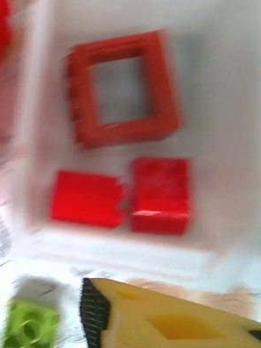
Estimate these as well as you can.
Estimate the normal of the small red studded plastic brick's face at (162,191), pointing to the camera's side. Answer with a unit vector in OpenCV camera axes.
(0.18, -0.15, -0.97)
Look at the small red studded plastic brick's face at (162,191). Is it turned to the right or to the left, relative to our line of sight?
Right.
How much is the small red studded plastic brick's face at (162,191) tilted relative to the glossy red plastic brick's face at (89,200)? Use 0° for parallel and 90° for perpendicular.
3°.
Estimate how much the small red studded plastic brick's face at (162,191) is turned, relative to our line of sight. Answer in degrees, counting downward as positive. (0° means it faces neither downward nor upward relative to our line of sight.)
-6
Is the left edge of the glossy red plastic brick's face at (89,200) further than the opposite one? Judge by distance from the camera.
No.
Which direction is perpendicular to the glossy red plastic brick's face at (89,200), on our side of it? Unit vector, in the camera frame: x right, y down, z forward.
(0.24, -0.16, -0.96)
